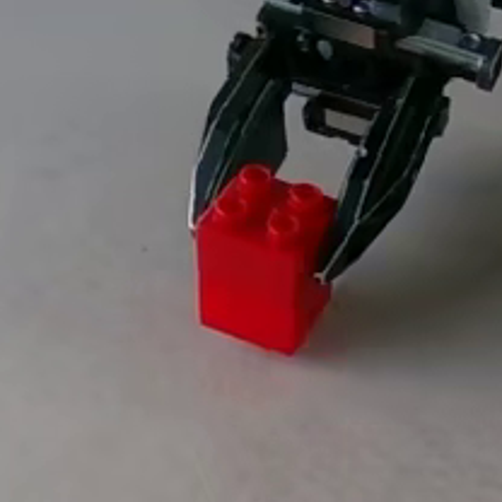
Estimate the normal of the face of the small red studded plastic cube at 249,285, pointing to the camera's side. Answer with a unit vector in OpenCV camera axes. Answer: [-0.45, 0.47, -0.76]
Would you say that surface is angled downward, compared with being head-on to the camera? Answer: yes
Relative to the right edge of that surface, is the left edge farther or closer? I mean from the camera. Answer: farther
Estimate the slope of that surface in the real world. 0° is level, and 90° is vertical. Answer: 86 degrees
